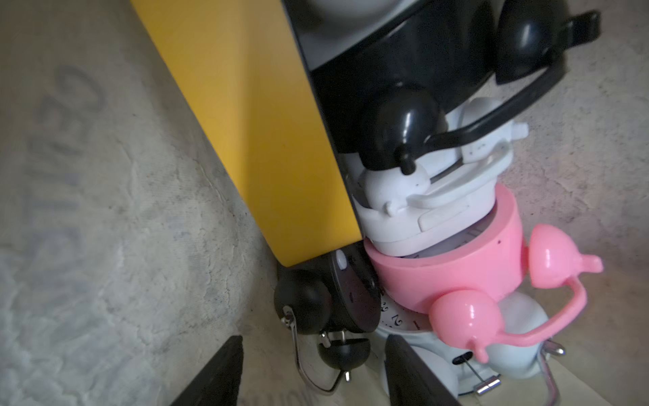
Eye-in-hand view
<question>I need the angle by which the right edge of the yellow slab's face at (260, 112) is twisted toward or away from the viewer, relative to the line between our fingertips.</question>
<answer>away by 6°</answer>
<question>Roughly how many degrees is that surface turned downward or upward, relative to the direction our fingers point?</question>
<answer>down by 5°</answer>
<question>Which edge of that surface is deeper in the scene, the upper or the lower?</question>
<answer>lower</answer>
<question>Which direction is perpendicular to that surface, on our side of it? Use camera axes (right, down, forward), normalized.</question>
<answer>x=0.13, y=0.49, z=-0.86</answer>
